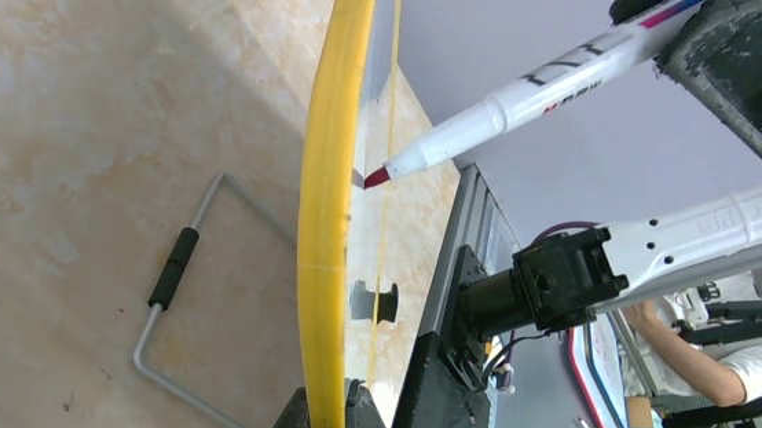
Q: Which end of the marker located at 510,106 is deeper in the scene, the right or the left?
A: The right end
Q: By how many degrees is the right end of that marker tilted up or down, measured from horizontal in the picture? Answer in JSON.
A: {"direction": "up", "degrees": 28}
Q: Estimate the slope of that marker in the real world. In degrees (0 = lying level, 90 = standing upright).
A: 58°
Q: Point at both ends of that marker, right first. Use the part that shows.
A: 703,5 and 363,183
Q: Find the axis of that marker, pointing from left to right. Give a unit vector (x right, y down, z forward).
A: (0.89, -0.45, 0.11)
